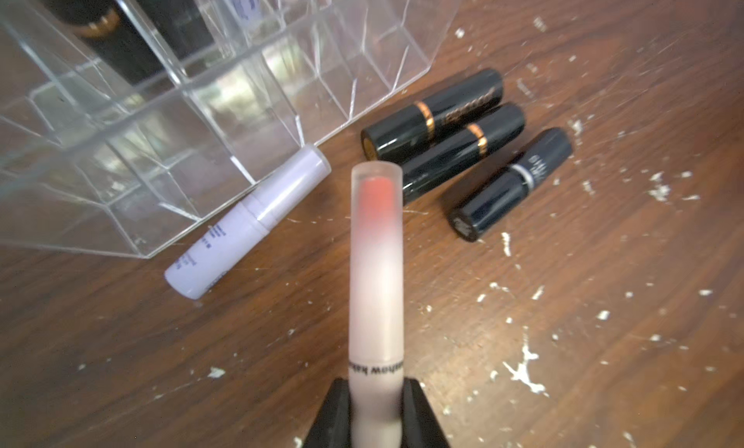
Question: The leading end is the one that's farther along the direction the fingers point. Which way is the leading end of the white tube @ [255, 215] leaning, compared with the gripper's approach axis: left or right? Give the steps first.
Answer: Ends: right [321, 152]; left [176, 290]
Axis, left to right (right, down, forward): (0.66, -0.70, 0.28)
Fingers: (0.00, -0.42, 0.91)
Result: right

